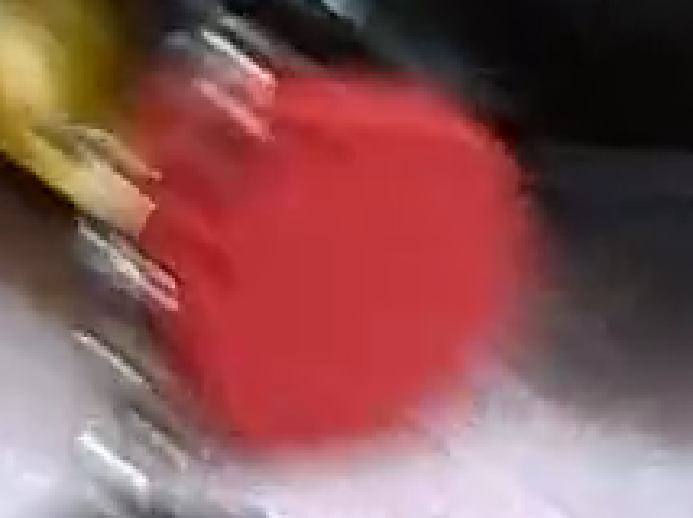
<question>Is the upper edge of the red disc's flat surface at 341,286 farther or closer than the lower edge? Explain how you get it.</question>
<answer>Normal (right, down, forward): x=0.32, y=0.33, z=-0.88
Result: closer</answer>
